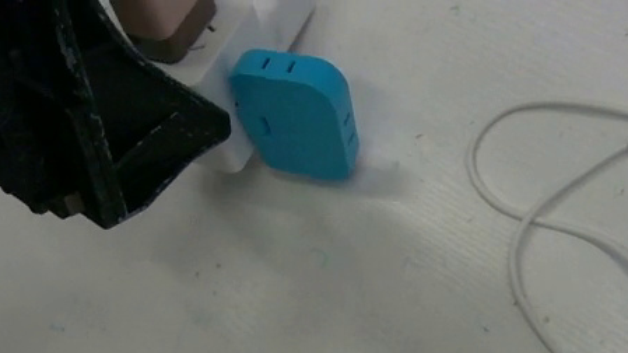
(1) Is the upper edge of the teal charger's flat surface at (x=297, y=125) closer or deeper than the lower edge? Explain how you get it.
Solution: Normal (right, down, forward): (-0.38, 0.75, -0.55)
Result: closer
